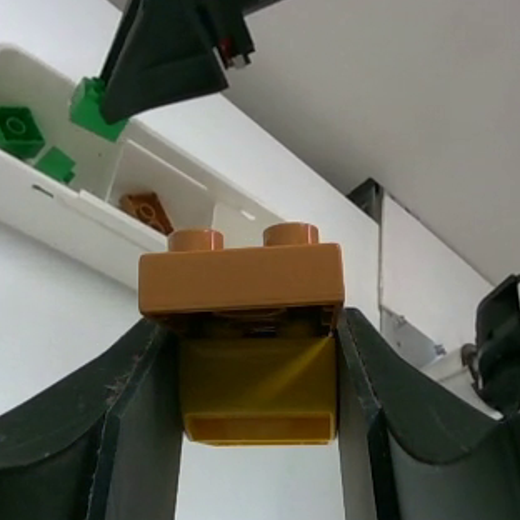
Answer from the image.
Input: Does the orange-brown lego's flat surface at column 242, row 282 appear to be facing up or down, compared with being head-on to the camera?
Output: Up.
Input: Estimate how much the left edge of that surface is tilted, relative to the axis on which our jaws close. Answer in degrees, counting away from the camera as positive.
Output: 2
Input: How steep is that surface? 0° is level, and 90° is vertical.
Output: 49°.
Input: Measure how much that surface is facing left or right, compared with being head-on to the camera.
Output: Left by 6°.
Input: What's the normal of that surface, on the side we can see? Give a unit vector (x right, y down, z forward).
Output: (-0.07, -0.28, -0.96)
